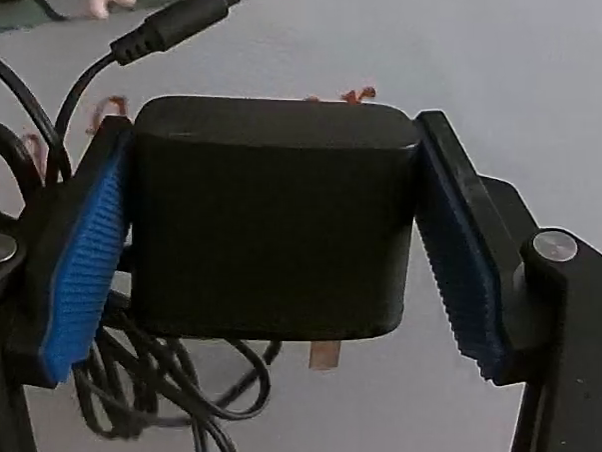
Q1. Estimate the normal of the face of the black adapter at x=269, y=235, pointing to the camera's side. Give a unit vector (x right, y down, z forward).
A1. (0.06, 0.29, -0.95)

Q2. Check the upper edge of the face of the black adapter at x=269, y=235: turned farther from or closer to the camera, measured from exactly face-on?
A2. closer

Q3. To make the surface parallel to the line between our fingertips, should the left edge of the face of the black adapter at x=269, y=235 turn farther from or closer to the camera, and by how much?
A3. 0°

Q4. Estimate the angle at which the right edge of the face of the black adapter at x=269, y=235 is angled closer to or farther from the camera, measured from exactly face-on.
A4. 0°

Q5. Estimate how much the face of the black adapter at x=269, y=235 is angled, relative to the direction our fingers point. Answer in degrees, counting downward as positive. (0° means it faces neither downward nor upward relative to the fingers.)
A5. -22

